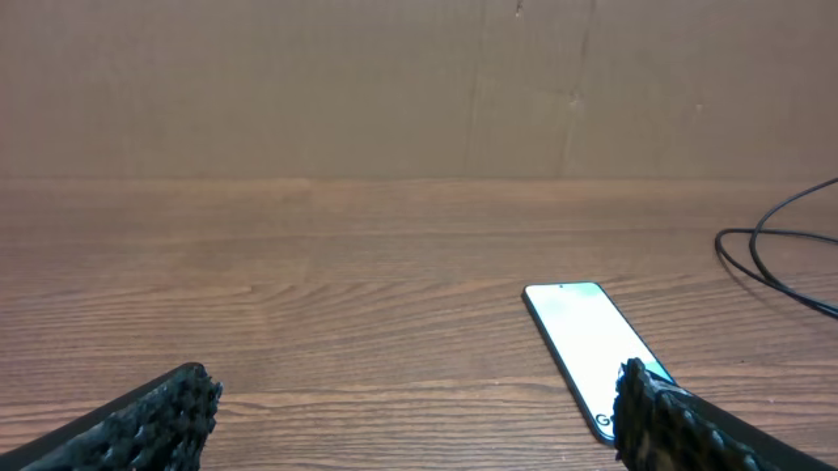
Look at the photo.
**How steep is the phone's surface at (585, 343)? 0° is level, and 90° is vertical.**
1°.

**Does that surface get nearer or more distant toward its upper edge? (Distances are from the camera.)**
More distant.

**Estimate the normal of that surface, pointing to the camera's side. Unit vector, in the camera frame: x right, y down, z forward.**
x=0.02, y=-0.86, z=-0.52

